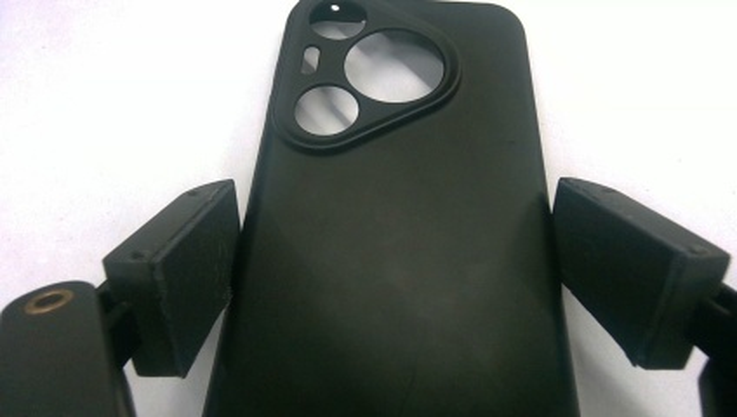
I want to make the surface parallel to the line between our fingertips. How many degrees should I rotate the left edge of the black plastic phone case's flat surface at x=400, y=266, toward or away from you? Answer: turn it 1° toward me
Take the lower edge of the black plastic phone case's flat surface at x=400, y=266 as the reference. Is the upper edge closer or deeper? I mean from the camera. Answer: deeper
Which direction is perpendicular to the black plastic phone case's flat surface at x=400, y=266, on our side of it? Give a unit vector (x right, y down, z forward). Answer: x=0.00, y=-0.41, z=-0.91
